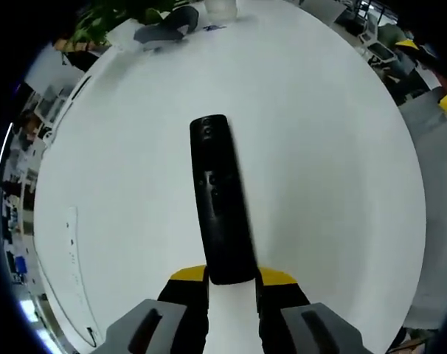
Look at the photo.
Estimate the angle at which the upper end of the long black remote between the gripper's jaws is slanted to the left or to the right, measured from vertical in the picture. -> Left by 9 deg
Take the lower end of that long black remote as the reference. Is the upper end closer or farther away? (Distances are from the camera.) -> Farther away
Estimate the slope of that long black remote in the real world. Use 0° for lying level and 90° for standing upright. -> 2 deg
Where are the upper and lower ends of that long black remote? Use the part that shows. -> (208, 115) and (236, 283)
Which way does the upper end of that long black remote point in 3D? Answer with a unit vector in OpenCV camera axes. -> (-0.16, -0.95, 0.26)
